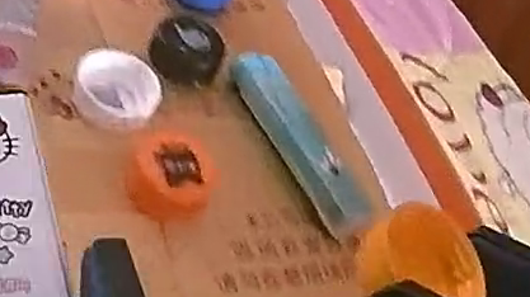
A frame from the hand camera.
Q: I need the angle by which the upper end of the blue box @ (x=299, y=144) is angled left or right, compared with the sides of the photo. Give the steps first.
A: Ends: upper (x=241, y=54); lower (x=354, y=235)
Result: 32° left
